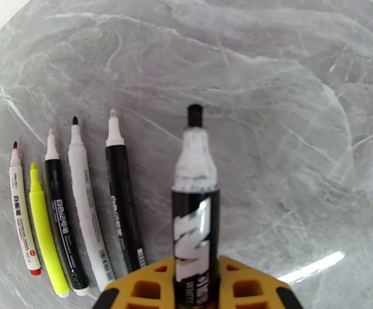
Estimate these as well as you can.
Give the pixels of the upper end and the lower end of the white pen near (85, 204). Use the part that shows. (75, 116) and (109, 289)
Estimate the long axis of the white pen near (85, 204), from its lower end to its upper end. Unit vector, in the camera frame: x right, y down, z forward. x=-0.20, y=-0.97, z=0.15
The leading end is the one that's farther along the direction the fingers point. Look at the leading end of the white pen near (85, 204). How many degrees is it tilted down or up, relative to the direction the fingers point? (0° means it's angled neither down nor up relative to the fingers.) up by 56°
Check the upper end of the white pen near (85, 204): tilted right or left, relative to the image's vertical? left
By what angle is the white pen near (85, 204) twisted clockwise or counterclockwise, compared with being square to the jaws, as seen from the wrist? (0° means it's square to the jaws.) counterclockwise by 15°
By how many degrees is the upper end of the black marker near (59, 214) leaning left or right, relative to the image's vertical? left by 11°
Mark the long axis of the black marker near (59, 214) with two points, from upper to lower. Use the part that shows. (51, 129) and (84, 295)
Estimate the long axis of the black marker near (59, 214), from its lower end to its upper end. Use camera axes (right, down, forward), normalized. x=-0.18, y=-0.97, z=0.13
